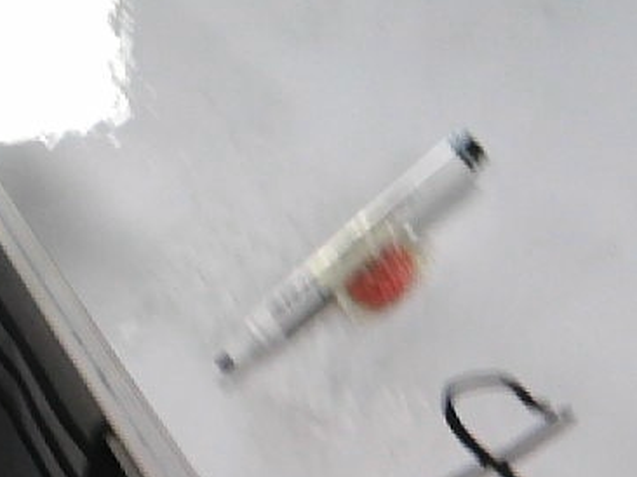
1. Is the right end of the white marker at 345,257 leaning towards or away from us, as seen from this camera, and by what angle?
towards us by 6°
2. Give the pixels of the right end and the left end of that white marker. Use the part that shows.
475,140 and 220,368
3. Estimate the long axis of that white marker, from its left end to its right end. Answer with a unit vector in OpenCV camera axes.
(0.74, -0.66, -0.11)
